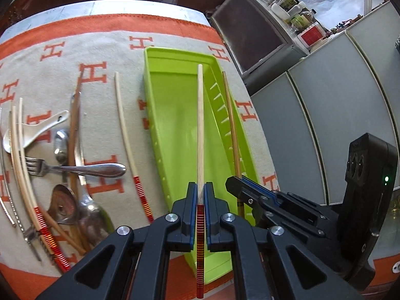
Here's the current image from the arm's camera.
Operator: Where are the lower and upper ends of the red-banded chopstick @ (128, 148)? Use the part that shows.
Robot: (152, 222) and (116, 71)
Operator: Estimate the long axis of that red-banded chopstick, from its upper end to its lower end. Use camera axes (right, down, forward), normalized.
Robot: (0.32, 0.94, -0.11)
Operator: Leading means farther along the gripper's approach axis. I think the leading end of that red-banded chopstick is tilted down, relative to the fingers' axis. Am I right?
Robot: No.
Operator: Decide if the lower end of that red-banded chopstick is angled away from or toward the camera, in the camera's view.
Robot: Toward the camera.
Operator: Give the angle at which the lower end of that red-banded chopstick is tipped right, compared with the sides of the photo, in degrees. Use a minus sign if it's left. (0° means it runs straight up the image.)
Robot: 13
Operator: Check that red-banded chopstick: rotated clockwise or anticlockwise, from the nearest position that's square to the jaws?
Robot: Anticlockwise.
